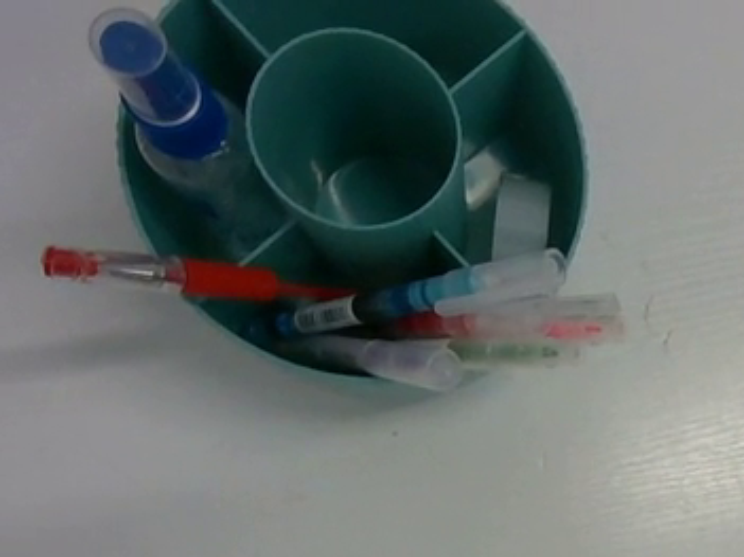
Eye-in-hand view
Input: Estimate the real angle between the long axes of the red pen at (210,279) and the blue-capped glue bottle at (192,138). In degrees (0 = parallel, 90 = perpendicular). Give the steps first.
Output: Ends: left (42,256); right (352,299)
Axis, right to left (right, down, forward): [-0.77, -0.10, -0.63]
Other ends: upper (104,12); lower (264,243)
Other axis, lower to upper: [-0.19, -0.44, -0.87]
Result: 42 degrees.
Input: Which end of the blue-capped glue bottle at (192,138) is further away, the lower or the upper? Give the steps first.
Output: Ends: lower (264,243); upper (104,12)
Axis, upper to lower (right, down, forward): [0.19, 0.44, 0.87]
Result: Lower.
